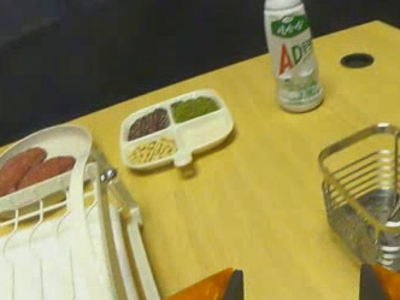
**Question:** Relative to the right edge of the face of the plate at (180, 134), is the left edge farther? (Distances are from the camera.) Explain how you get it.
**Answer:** Normal (right, down, forward): (-0.29, -0.75, -0.60)
Result: yes

